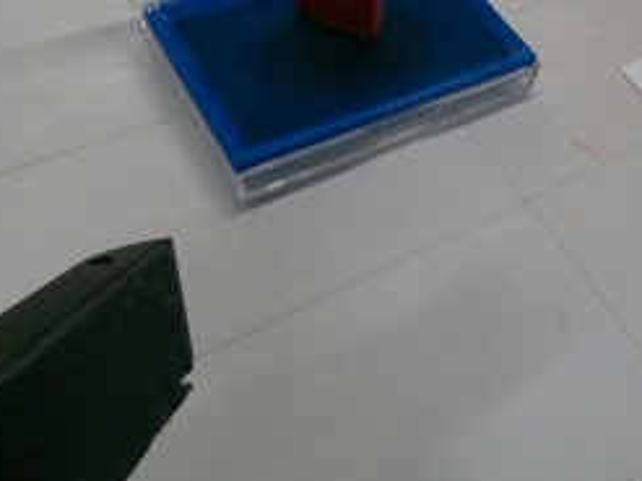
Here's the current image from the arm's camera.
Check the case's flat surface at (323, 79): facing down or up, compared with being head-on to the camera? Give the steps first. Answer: Normal (right, down, forward): (-0.01, -0.53, -0.85)
Result: Up.
